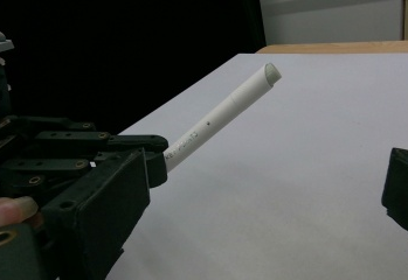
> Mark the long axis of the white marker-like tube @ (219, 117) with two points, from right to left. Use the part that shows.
(277, 69) and (161, 165)
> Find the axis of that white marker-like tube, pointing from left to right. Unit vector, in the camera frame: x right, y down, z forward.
[0.69, -0.56, -0.45]
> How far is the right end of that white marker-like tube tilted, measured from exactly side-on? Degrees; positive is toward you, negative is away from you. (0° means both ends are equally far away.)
23
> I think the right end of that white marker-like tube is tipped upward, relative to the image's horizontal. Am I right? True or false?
True
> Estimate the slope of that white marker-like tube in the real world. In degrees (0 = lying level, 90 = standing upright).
23 degrees
